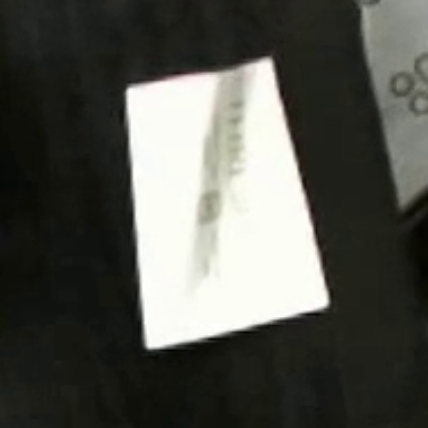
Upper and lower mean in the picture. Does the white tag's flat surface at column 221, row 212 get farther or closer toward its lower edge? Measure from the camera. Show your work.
Normal (right, down, forward): [0.16, -0.25, -0.95]
Result: Closer.
